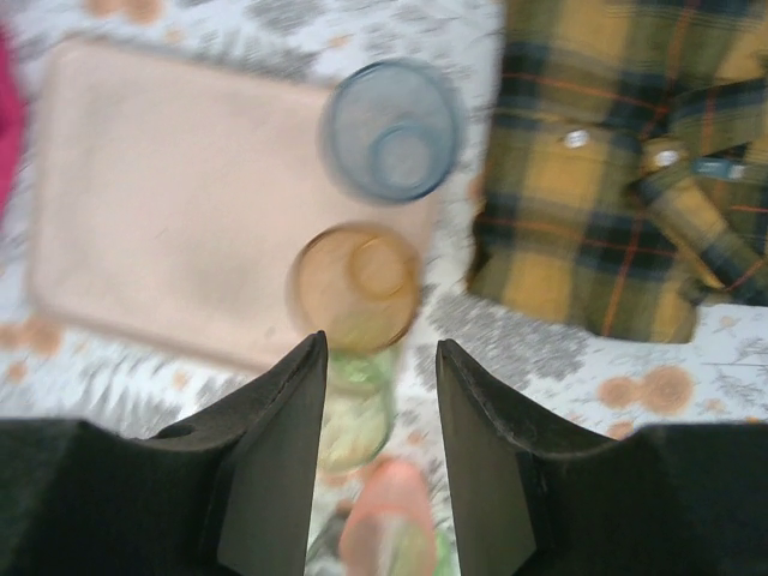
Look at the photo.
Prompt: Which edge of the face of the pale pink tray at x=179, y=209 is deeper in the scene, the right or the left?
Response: The left edge

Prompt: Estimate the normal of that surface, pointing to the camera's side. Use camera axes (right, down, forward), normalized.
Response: [-0.11, 0.15, -0.98]

